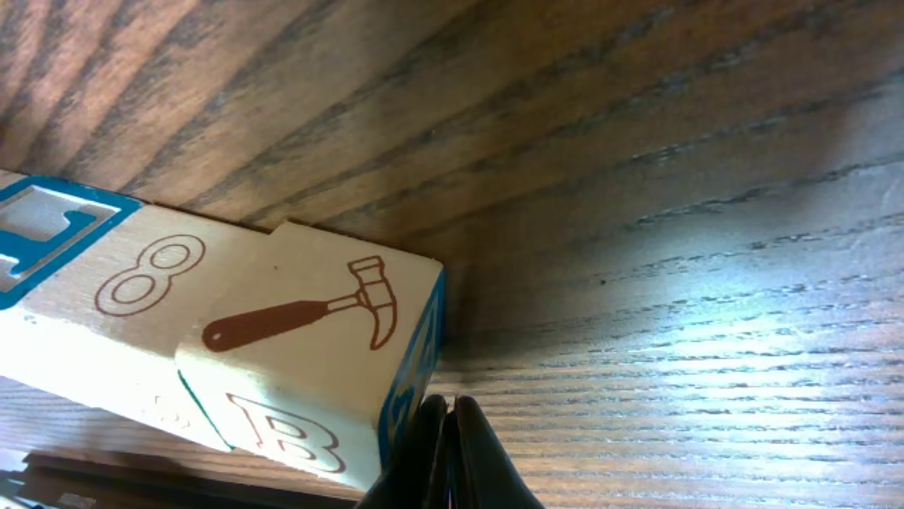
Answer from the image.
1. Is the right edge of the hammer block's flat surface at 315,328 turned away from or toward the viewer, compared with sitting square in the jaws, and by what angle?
away by 2 degrees
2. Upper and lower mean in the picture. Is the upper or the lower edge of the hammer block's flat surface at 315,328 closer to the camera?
lower
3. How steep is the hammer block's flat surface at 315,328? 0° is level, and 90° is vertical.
87 degrees
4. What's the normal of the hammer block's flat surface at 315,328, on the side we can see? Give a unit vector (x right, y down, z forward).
(0.04, -0.69, -0.73)
